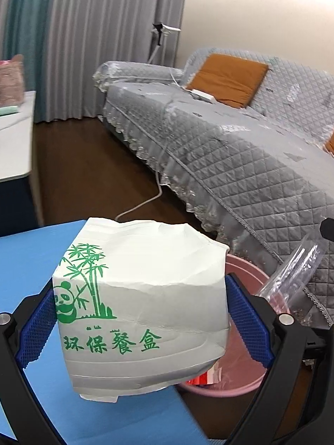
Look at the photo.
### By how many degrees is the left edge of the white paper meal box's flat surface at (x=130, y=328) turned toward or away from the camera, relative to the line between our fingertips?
4° toward.

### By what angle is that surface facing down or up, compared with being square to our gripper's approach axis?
22° up.

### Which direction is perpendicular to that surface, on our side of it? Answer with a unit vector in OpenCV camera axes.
x=0.18, y=-0.08, z=-0.98

